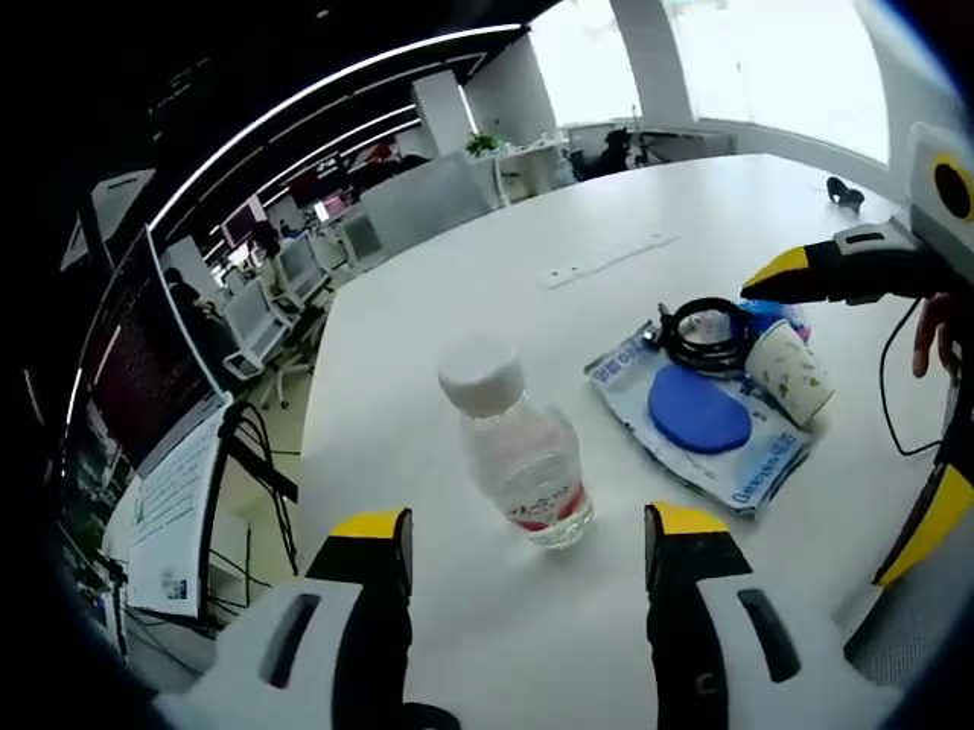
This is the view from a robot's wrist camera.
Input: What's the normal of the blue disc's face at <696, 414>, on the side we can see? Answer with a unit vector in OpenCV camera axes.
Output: (-0.33, -0.71, -0.62)
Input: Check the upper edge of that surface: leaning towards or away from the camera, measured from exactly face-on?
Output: Away
